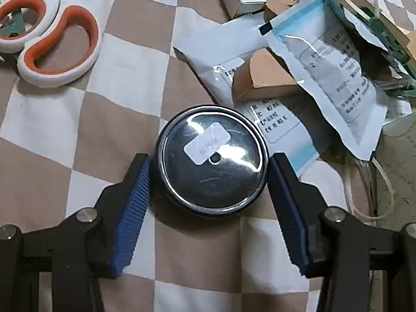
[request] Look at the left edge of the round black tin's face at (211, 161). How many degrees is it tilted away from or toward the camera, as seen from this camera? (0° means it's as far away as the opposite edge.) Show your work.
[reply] Normal (right, down, forward): [0.09, -0.19, -0.98]
Result: 6° toward the camera
